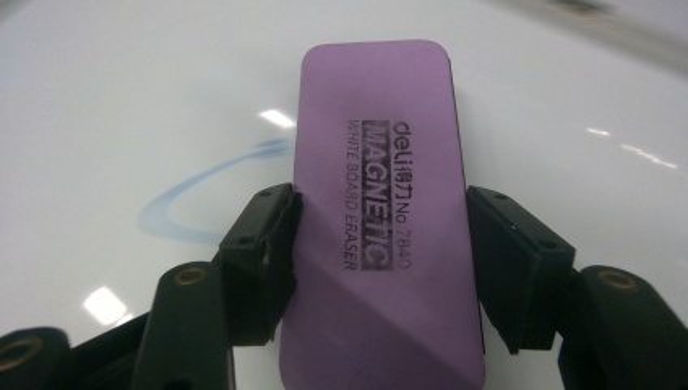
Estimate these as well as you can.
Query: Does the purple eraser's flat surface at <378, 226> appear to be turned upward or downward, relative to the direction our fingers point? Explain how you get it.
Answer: Normal (right, down, forward): [-0.06, -0.32, -0.95]
Fingers: [-0.01, -0.31, 0.95]
Result: up
